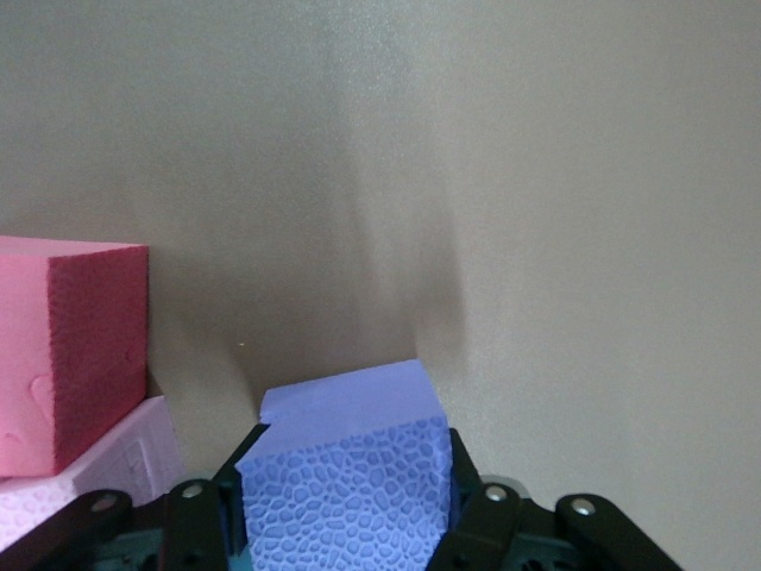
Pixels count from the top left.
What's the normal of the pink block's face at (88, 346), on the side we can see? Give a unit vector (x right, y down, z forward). [1.00, 0.05, 0.08]
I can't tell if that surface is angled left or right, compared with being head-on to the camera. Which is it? right
